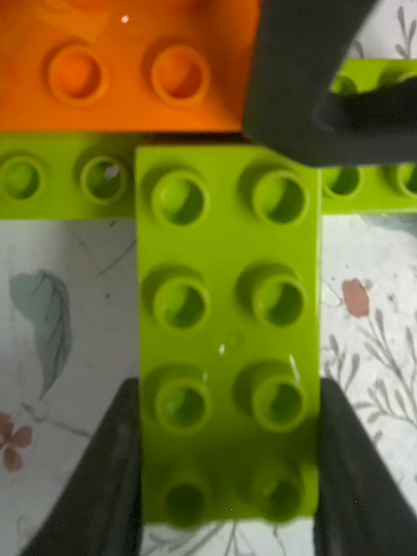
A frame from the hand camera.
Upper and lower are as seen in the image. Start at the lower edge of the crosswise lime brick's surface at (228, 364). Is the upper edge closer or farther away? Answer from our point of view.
closer
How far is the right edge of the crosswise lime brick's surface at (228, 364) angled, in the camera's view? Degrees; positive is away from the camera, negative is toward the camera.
2
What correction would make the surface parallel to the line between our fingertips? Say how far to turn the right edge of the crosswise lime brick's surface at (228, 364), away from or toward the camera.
turn it toward the camera by 3 degrees
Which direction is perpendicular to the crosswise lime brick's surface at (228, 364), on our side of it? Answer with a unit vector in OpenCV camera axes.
[-0.01, 0.26, -0.97]
